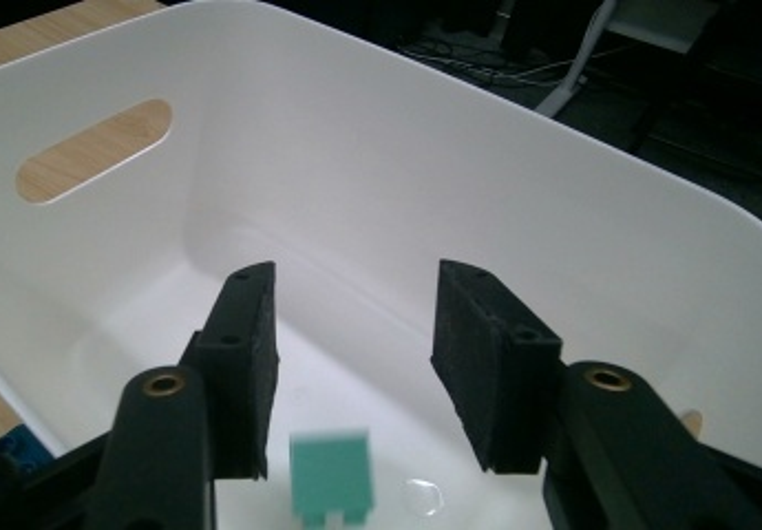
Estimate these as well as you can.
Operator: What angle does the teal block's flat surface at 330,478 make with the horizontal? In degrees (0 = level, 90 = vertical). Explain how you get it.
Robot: Normal (right, down, forward): [0.13, -0.62, -0.77]
Up: [0.16, -0.63, -0.76]
Result: 2°
